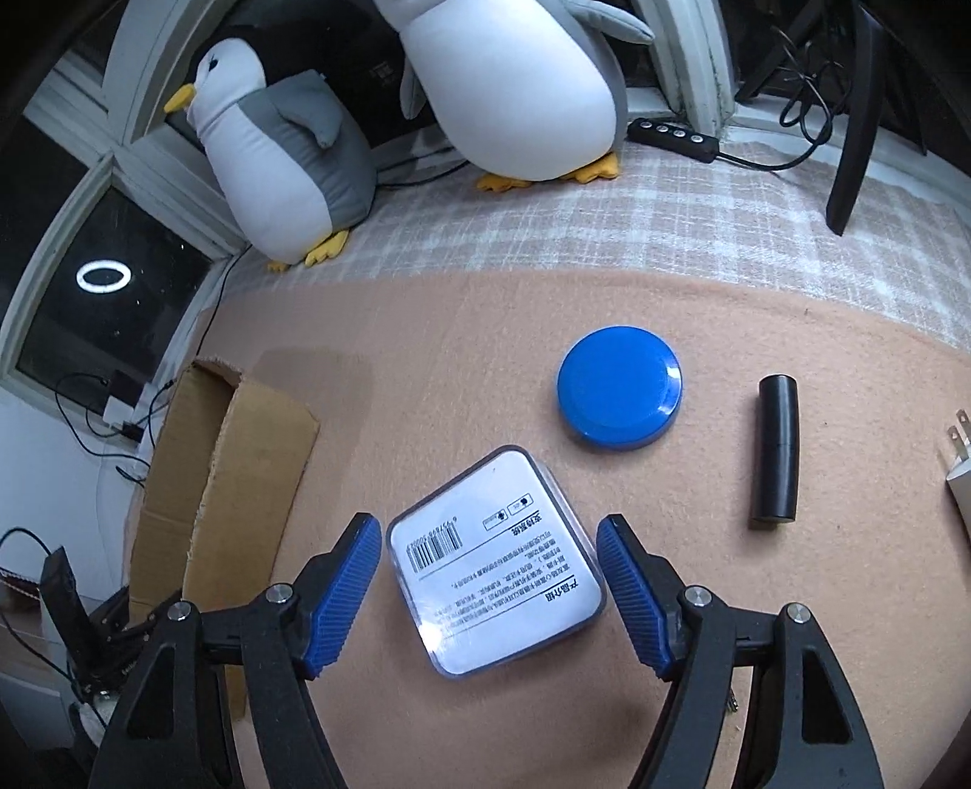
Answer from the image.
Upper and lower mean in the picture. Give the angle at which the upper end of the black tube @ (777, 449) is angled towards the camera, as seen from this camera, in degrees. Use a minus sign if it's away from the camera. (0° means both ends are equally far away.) -17
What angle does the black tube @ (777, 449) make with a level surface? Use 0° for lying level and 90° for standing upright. 1 degree
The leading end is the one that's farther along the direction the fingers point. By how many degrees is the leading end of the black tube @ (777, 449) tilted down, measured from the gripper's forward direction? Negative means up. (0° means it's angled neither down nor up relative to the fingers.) -60
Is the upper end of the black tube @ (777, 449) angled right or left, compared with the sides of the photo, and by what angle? right by 2 degrees
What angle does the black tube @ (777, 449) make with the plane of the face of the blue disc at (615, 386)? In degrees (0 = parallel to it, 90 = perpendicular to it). 0 degrees
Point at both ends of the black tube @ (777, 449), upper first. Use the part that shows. (776, 374) and (771, 523)
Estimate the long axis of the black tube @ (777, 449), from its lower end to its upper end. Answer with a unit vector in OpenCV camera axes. [0.25, -0.92, 0.31]
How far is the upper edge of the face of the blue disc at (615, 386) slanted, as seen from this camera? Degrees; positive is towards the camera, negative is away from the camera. -24
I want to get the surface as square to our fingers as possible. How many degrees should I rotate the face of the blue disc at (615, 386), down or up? turn it down by 36 degrees
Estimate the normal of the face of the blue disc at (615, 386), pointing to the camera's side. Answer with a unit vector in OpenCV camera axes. [-0.42, -0.38, -0.82]
